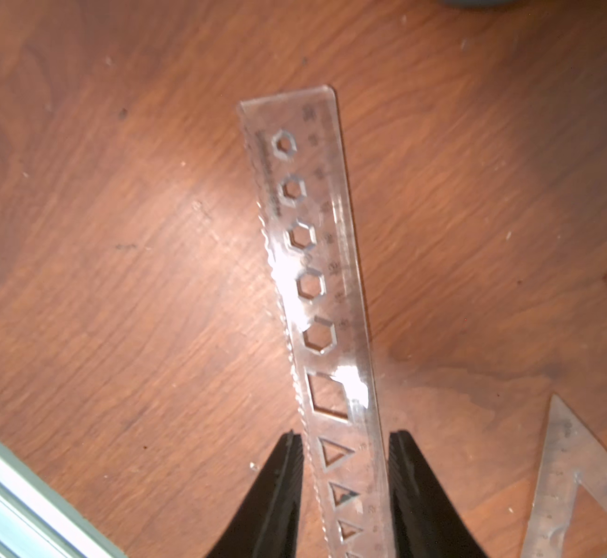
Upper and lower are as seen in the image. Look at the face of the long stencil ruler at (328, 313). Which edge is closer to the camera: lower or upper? upper
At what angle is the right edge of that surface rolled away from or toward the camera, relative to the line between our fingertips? toward by 3 deg
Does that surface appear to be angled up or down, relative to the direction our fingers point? up
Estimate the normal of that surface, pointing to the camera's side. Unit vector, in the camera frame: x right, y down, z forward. [-0.20, 0.26, -0.94]
